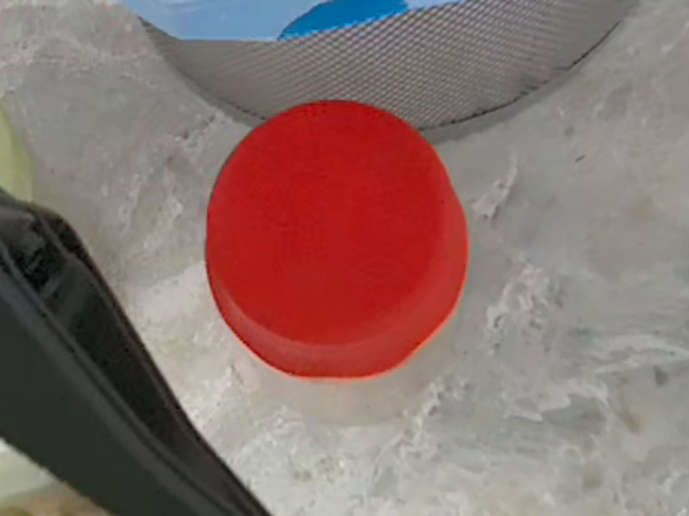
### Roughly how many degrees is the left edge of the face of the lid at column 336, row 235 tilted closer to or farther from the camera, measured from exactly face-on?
farther from the camera by 2 deg

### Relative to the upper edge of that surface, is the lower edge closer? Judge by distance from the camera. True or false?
true

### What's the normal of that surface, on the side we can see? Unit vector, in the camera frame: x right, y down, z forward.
x=-0.03, y=-0.22, z=-0.97

